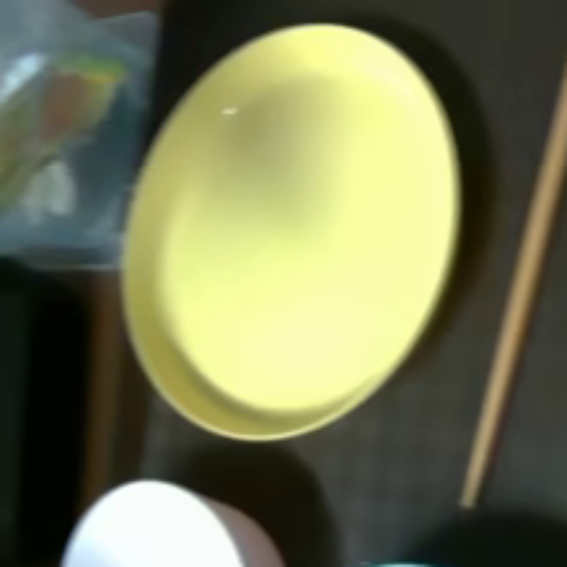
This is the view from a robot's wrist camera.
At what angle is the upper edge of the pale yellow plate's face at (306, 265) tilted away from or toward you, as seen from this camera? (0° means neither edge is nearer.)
14° away
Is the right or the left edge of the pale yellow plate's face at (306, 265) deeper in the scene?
Left
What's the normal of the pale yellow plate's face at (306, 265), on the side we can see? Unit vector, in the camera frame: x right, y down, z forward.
[-0.60, -0.18, -0.78]
